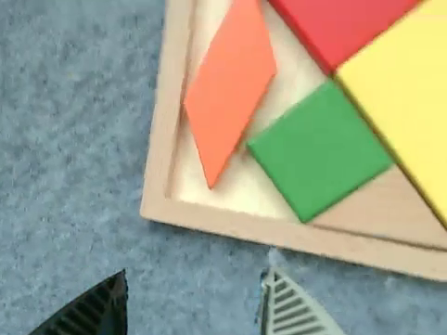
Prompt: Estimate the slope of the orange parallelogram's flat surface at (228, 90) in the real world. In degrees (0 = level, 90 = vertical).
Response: 2 deg

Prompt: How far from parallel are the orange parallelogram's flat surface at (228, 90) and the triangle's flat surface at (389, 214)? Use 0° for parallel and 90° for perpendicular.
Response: 1 deg

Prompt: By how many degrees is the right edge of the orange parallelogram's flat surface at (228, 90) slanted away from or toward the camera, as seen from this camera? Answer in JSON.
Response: {"direction": "toward", "degrees": 7}

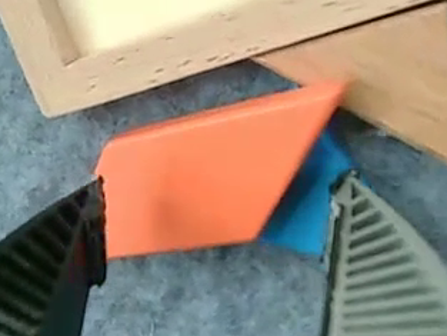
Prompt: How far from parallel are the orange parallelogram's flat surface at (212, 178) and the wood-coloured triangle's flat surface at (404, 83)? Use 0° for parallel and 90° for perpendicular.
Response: 15 deg

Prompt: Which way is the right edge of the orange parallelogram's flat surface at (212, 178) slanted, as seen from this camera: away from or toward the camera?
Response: Toward

